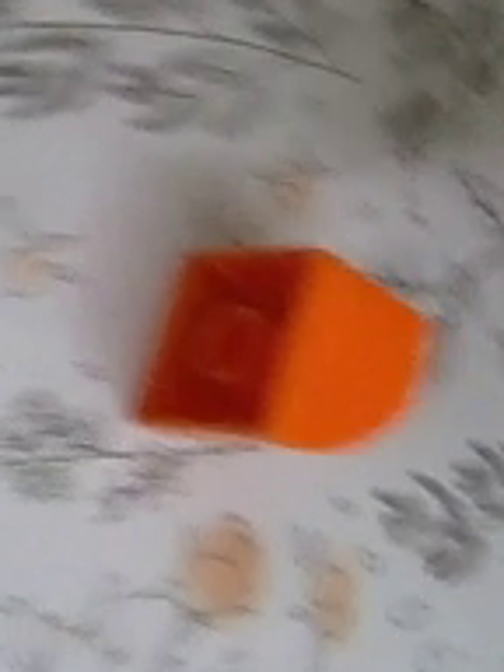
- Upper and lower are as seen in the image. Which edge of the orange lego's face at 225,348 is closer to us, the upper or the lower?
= lower
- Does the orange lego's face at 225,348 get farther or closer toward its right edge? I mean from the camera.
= closer
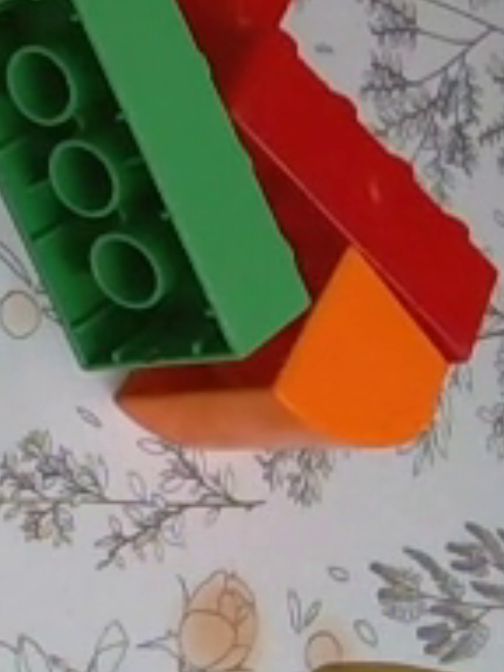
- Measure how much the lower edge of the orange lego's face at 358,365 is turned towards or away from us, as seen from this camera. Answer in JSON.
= {"direction": "towards", "degrees": 8}
